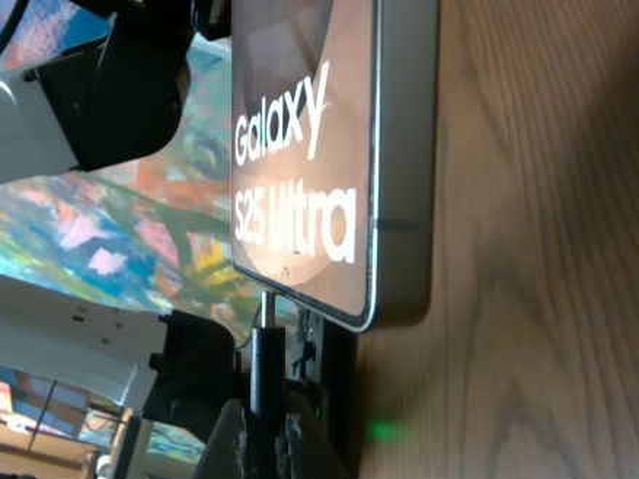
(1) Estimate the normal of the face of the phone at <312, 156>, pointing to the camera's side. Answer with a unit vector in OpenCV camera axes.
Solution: (-0.93, 0.00, -0.37)
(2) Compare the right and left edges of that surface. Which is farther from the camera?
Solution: the left edge
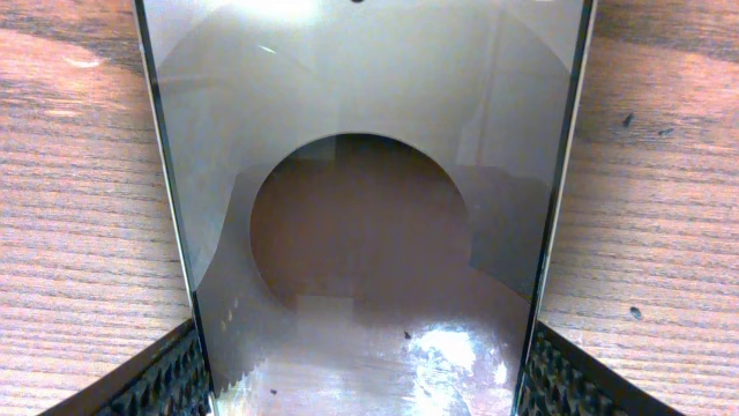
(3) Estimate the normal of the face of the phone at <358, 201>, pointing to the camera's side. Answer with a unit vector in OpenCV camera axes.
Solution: (-0.01, 0.32, -0.95)
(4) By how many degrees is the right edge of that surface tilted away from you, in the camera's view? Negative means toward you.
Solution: -2
